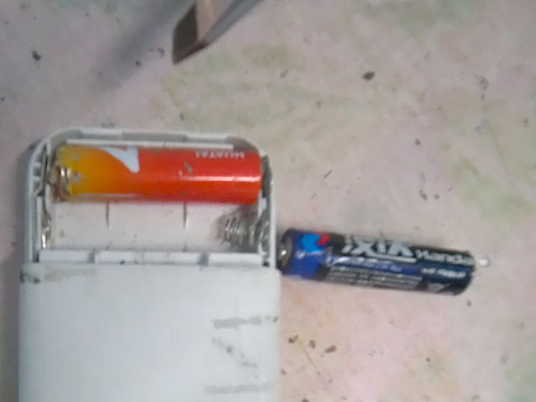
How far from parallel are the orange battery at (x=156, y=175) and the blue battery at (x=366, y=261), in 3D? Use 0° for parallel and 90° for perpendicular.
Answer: 6 degrees.
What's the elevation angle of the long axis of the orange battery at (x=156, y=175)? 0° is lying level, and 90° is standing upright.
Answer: 2 degrees.
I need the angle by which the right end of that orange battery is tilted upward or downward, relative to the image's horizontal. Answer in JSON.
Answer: {"direction": "down", "degrees": 1}
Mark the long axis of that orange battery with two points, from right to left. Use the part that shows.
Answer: (x=262, y=177) and (x=51, y=173)
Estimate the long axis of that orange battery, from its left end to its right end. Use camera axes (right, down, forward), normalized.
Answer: (0.96, 0.06, 0.26)
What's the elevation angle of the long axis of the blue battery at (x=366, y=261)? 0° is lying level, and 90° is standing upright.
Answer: 2 degrees.
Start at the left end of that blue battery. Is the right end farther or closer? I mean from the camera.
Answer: Farther.
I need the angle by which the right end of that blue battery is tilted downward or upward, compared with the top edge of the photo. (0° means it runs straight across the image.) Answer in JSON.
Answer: {"direction": "down", "degrees": 8}
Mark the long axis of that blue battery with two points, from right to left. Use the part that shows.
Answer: (x=472, y=276) and (x=277, y=249)
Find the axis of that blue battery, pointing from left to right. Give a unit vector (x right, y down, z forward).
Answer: (0.94, 0.16, 0.30)
